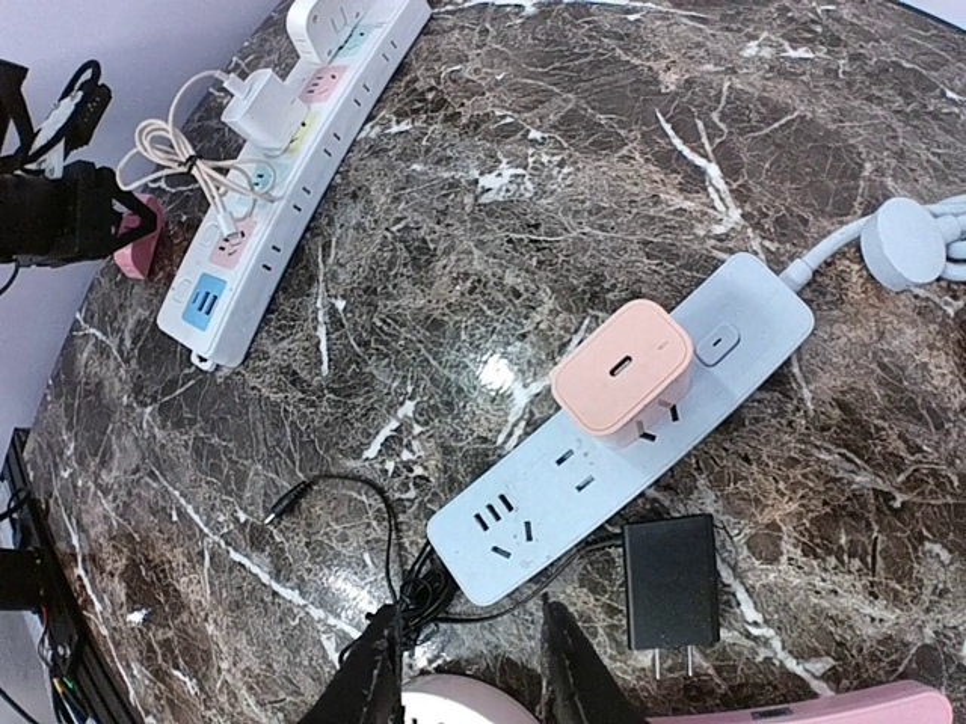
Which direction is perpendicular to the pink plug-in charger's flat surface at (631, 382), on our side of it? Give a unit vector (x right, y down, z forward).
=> x=-0.36, y=-0.25, z=-0.90
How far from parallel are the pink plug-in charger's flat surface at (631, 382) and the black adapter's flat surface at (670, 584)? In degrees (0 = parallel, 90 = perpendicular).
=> 3 degrees
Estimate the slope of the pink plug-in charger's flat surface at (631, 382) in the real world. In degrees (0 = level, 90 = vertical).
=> 0 degrees
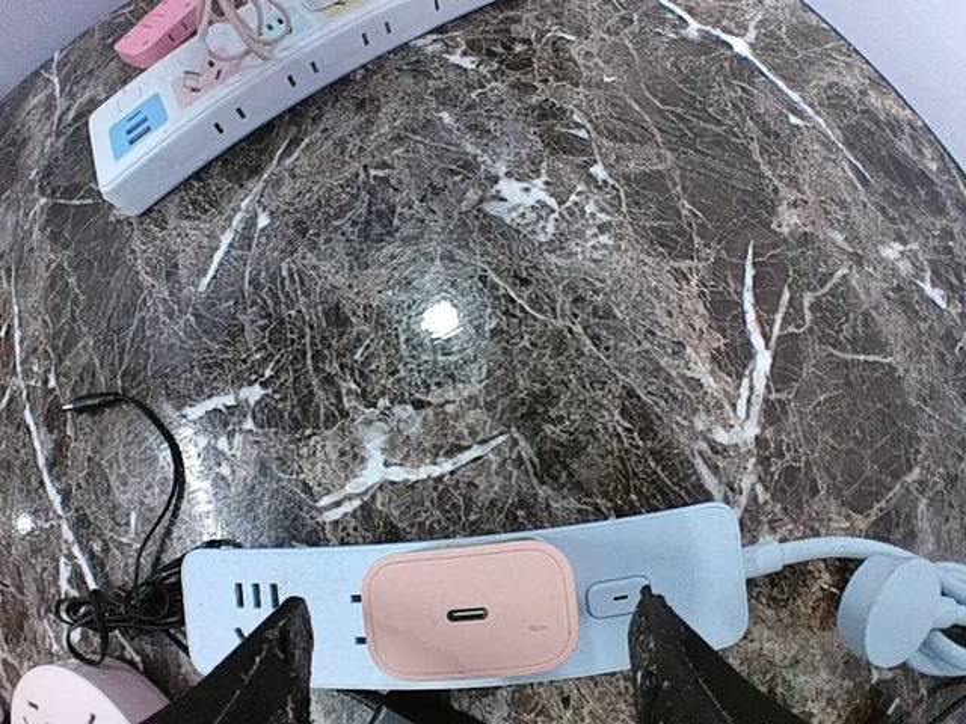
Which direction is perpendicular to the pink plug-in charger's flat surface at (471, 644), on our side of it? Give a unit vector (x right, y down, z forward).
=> x=-0.08, y=-0.30, z=-0.95
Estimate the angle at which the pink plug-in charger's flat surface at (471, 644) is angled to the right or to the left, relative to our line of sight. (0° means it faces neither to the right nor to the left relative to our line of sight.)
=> to the left by 6 degrees
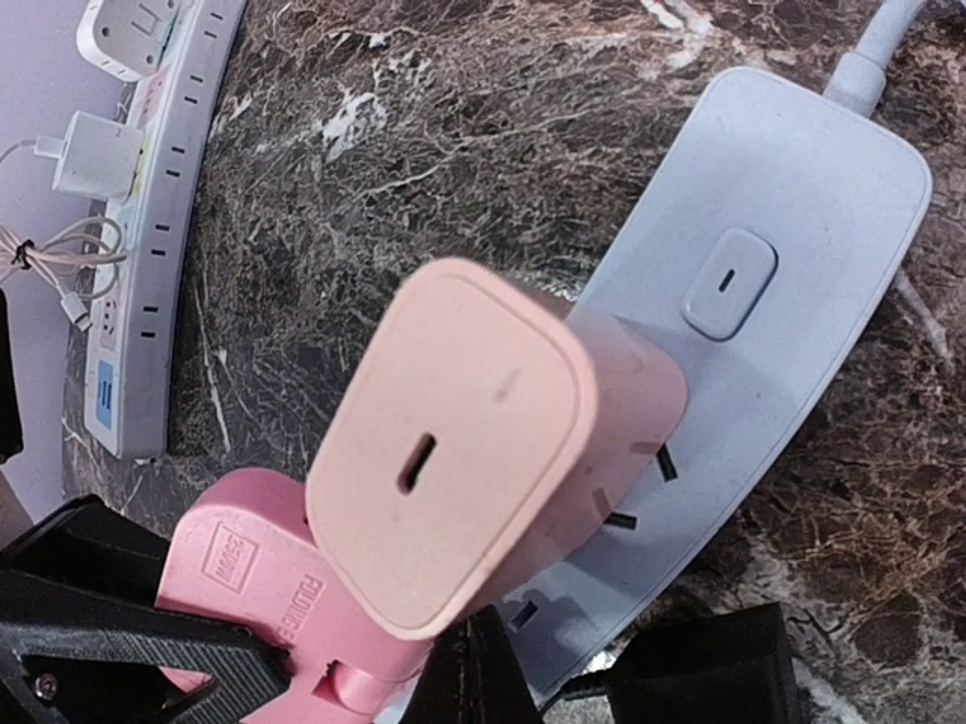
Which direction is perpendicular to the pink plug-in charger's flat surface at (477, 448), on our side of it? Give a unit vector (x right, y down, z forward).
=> x=-0.54, y=-0.05, z=-0.84
